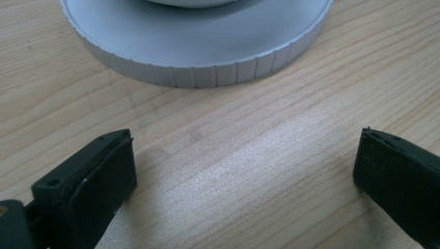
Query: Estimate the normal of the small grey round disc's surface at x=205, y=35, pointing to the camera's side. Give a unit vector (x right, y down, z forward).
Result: [-0.02, -0.44, -0.90]
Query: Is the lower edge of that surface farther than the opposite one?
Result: nope
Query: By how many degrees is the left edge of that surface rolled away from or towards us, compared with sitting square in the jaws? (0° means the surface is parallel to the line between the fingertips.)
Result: 1 degree away
